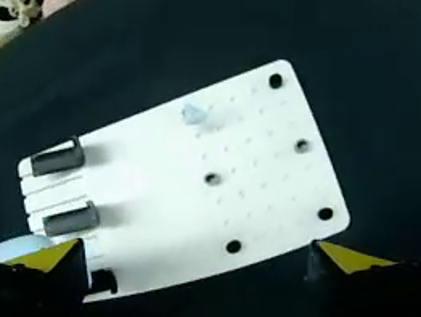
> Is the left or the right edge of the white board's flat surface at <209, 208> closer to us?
the right edge
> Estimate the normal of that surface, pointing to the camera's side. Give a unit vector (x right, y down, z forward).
[-0.17, -0.12, -0.98]
